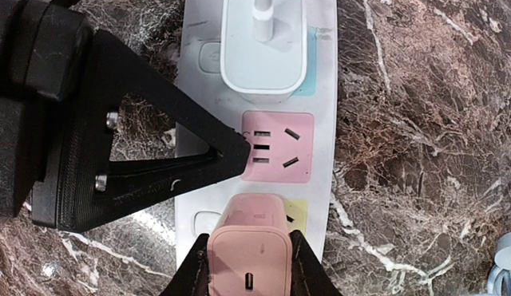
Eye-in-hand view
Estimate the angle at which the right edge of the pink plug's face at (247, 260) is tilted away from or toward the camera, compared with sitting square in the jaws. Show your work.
Normal (right, down, forward): [-0.05, 0.11, -0.99]
Line between the fingertips: [1.00, -0.01, 0.02]
Result: 4° toward
